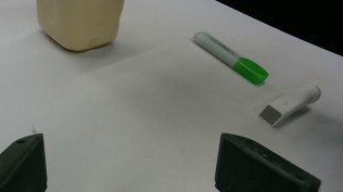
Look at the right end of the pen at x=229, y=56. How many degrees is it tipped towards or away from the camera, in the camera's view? 23 deg towards
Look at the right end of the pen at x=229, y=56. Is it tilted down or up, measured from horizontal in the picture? down
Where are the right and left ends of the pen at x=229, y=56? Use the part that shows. x=264, y=80 and x=195, y=34
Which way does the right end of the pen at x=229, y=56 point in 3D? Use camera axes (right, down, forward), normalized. x=0.66, y=0.61, z=-0.44
